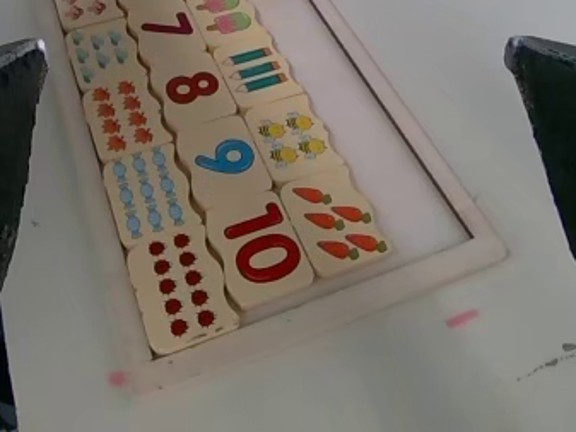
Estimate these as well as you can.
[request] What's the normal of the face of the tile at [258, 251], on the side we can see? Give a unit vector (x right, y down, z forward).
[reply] (0.09, -0.48, -0.87)
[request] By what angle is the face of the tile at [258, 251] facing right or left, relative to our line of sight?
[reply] Right by 3°
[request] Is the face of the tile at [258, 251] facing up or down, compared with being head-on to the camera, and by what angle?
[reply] Up by 26°
